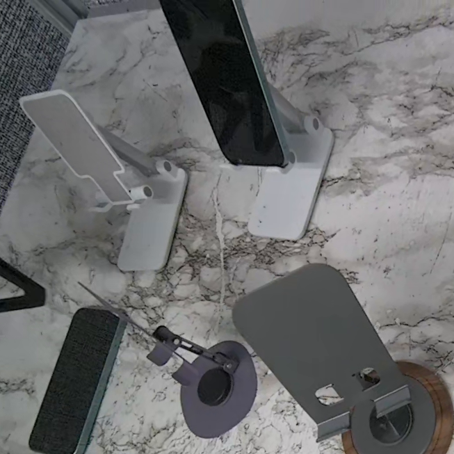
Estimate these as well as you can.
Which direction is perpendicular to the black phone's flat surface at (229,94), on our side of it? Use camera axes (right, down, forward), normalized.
[-0.62, 0.55, -0.55]
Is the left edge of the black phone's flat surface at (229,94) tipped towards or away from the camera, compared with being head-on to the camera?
Away.
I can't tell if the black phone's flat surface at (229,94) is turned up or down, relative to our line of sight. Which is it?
Down.
